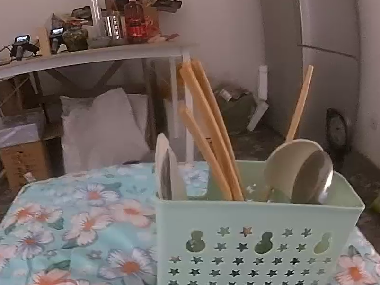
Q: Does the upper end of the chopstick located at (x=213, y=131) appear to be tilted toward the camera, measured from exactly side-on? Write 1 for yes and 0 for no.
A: 1
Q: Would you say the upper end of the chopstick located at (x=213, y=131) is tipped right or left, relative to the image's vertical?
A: Left
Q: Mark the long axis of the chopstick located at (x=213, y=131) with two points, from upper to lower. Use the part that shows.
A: (x=183, y=62) and (x=238, y=202)
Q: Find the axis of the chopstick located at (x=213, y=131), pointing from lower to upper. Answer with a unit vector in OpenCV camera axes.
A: x=-0.36, y=-0.84, z=-0.41
